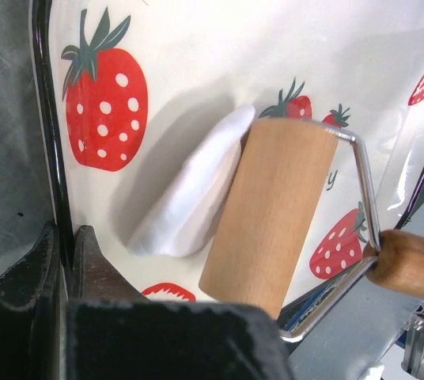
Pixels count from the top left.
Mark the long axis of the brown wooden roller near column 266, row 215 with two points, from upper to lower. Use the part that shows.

column 297, row 120 and column 236, row 307

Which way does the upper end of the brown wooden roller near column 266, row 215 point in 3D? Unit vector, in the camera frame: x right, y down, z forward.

x=0.28, y=-0.96, z=0.05

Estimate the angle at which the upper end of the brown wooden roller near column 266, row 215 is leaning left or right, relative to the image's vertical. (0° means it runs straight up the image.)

Right by 18°.

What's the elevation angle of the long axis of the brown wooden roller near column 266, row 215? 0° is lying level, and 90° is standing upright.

11°.

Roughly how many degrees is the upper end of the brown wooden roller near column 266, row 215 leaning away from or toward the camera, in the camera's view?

Away by 1°.

